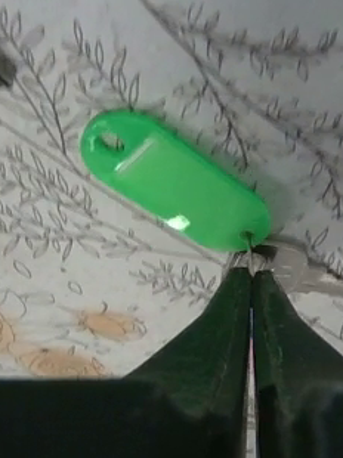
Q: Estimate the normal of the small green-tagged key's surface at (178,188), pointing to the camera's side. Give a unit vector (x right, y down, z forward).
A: (-0.12, 0.70, -0.70)
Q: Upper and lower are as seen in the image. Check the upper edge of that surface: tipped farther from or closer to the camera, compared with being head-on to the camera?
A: closer to the camera
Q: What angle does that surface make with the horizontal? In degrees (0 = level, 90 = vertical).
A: 5 deg
